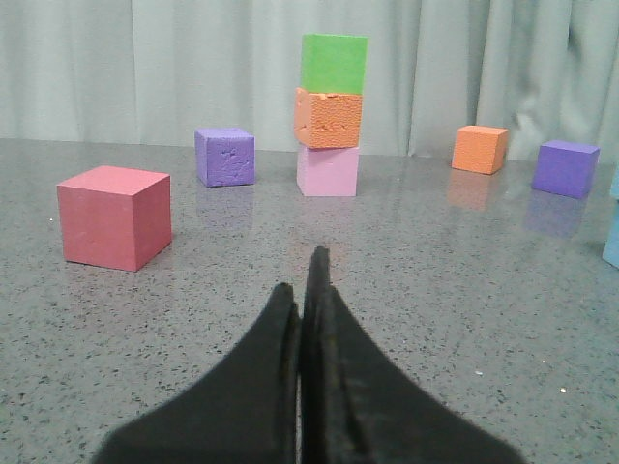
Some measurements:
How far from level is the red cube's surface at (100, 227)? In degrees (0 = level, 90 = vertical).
90°.
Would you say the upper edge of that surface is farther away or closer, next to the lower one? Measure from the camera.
Closer.
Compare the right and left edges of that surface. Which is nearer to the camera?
Right.
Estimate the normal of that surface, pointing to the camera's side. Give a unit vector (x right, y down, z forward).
x=-0.18, y=0.36, z=-0.91
